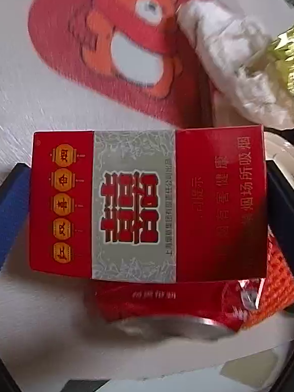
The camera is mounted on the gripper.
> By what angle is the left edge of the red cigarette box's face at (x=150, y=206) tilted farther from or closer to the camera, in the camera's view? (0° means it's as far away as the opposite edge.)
farther by 5°
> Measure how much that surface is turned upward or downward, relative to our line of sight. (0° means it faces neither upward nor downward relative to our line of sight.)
down by 2°
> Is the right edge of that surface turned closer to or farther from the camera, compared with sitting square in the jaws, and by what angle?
closer by 7°
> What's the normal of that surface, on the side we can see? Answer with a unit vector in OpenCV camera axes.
x=-0.10, y=0.00, z=-0.99
